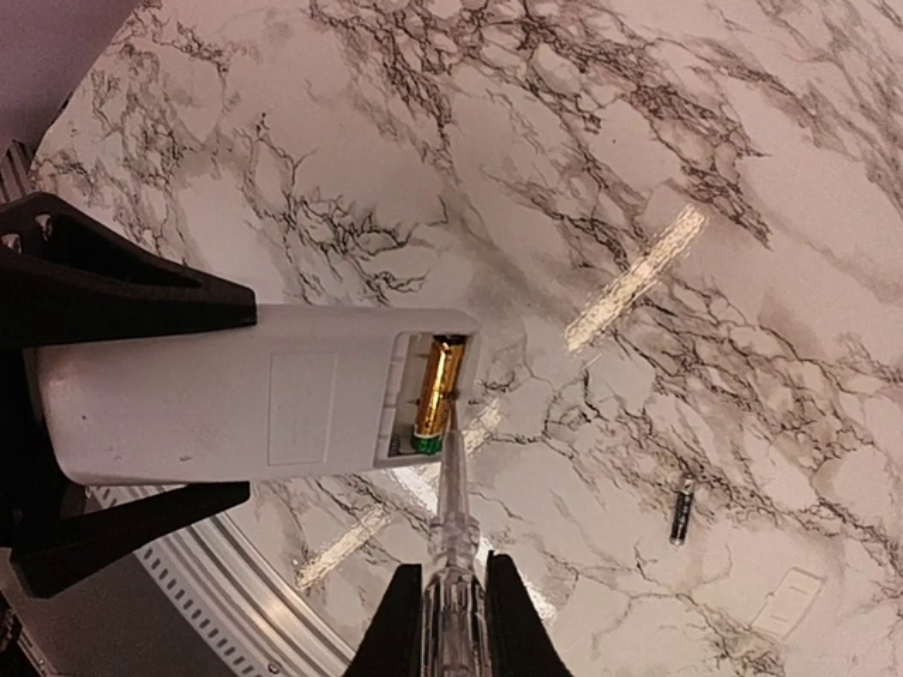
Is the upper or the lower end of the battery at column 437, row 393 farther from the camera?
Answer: the lower end
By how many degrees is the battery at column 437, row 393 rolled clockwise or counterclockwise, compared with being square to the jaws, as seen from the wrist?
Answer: 12° clockwise
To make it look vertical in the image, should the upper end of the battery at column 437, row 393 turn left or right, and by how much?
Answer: turn it 12° left
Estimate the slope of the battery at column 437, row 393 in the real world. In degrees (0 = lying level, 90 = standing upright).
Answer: 13°
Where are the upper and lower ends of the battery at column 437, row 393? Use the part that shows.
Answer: column 450, row 333 and column 423, row 453
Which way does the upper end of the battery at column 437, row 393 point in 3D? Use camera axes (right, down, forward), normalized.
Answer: (0.21, -0.93, -0.30)
